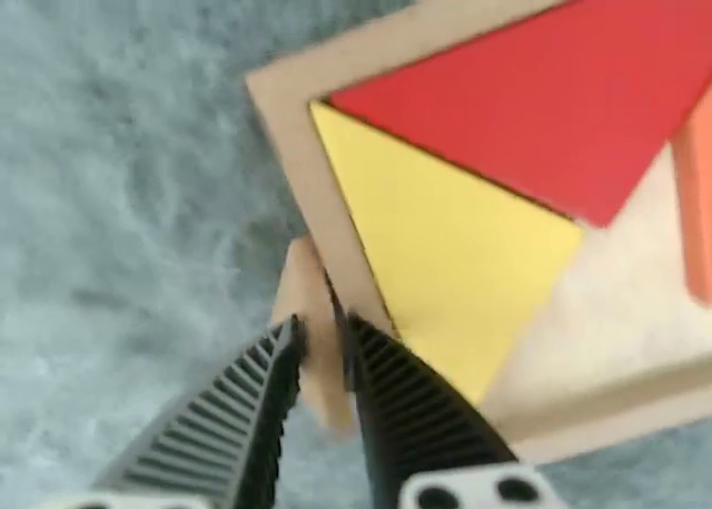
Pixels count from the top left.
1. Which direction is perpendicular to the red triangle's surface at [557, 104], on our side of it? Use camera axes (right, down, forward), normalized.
x=0.01, y=0.40, z=-0.92
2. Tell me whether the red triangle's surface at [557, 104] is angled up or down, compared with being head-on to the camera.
Down.
